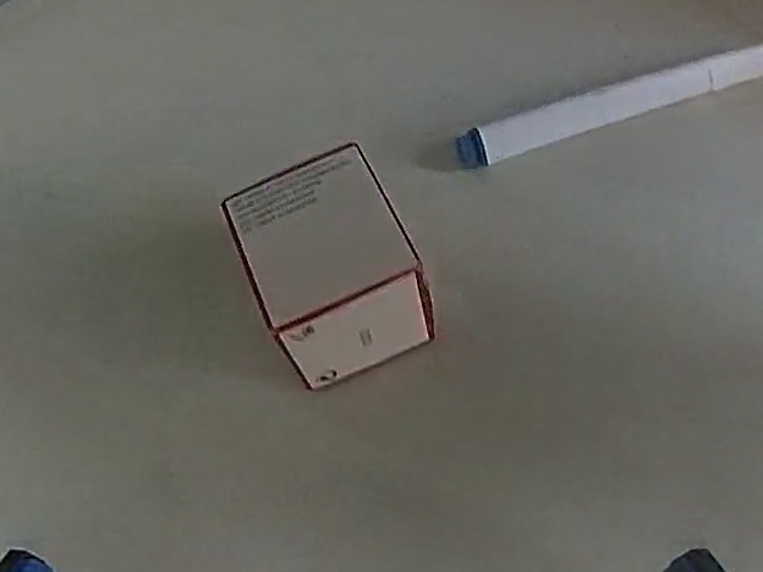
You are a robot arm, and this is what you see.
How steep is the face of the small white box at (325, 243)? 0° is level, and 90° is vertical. 1 degree.
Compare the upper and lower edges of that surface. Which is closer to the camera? Lower.
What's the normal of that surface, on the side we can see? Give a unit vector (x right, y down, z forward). (-0.11, -0.46, -0.88)
